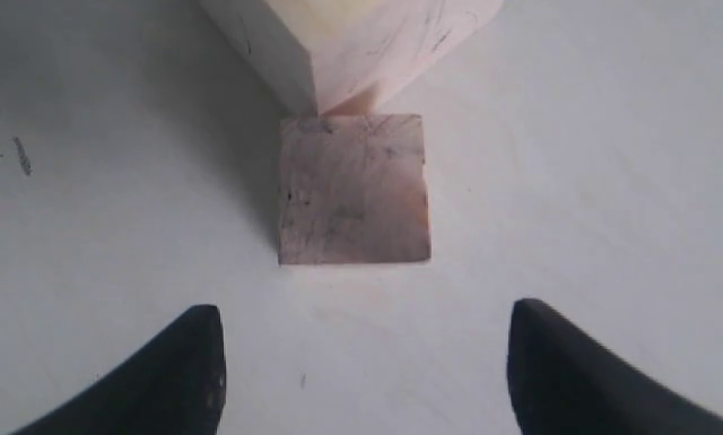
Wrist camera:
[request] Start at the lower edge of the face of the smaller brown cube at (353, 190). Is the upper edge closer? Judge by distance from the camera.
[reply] no
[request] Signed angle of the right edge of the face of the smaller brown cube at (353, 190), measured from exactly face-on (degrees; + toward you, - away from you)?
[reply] 1
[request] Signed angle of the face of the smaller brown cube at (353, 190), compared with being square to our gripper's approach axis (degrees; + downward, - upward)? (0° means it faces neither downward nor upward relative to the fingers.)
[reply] -31
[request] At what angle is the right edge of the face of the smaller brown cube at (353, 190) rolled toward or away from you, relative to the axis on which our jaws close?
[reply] 1 degree toward me
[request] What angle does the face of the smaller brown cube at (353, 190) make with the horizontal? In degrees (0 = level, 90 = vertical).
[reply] 1 degree
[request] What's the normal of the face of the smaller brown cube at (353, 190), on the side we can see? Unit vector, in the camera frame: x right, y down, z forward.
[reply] (0.00, -0.13, -0.99)
